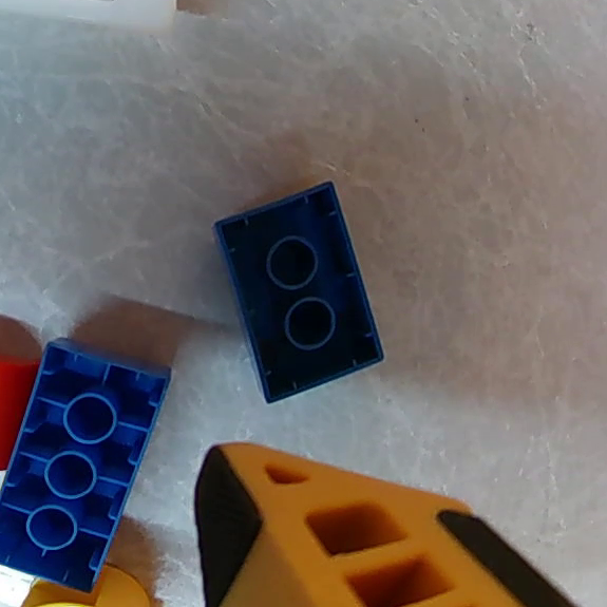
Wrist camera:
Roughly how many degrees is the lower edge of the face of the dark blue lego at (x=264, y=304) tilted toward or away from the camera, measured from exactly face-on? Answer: 2° away from the camera
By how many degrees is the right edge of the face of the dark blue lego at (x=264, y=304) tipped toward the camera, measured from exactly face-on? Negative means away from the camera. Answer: -5
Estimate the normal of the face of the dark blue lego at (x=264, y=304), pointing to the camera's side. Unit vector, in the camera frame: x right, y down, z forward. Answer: (0.14, 0.04, -0.99)
